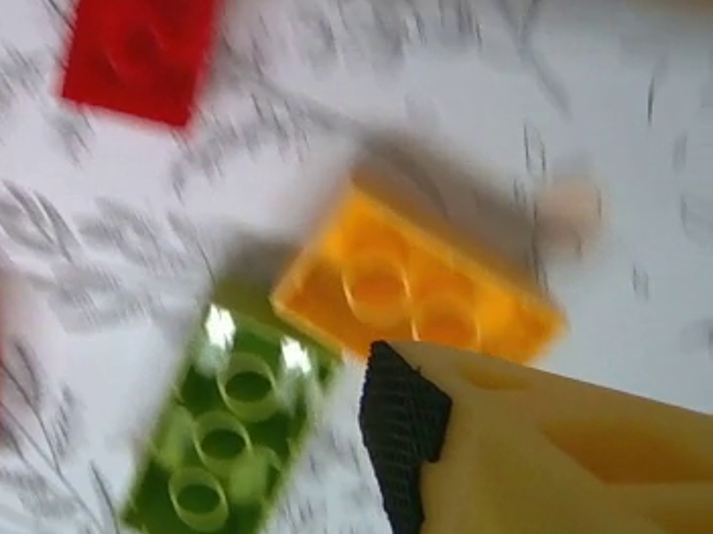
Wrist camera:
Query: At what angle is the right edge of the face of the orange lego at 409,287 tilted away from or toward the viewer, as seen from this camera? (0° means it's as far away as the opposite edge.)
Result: 5 deg away.
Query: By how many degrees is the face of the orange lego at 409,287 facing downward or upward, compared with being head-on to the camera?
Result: 19 deg down.
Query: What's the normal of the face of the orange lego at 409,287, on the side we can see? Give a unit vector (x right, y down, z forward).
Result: [0.03, 0.31, -0.95]
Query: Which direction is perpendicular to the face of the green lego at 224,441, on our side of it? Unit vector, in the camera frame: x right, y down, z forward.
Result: [-0.04, 0.27, -0.96]
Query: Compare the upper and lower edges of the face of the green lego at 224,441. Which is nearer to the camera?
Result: Upper.
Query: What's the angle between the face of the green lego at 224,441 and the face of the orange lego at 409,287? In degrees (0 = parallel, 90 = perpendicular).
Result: 4 deg.
